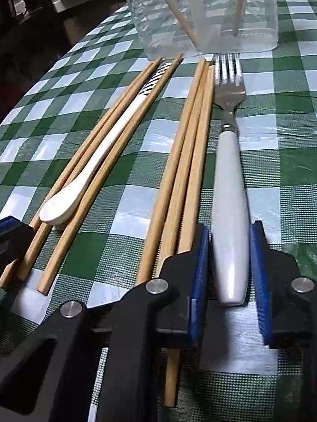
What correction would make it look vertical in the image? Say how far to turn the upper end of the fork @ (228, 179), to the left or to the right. 0°
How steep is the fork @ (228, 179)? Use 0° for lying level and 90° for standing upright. 3°
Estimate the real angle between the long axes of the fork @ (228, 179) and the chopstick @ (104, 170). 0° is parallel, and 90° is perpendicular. 14°
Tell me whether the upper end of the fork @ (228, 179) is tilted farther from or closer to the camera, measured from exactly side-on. Farther from the camera
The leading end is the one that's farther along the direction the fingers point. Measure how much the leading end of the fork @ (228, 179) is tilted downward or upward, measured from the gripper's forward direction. Upward by 31°
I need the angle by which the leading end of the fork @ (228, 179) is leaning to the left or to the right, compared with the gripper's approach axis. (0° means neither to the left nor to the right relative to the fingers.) 0°
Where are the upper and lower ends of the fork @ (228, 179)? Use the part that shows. (228, 54) and (229, 305)
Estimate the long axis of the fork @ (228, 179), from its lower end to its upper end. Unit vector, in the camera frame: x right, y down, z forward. x=0.15, y=-0.82, z=0.55
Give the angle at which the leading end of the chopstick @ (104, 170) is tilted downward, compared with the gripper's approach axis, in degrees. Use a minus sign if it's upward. -35
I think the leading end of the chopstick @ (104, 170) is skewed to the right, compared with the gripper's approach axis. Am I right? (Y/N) Y
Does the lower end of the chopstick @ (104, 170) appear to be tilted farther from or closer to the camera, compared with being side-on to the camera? Closer to the camera
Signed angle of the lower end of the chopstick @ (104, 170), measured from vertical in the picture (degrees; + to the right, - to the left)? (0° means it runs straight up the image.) -31
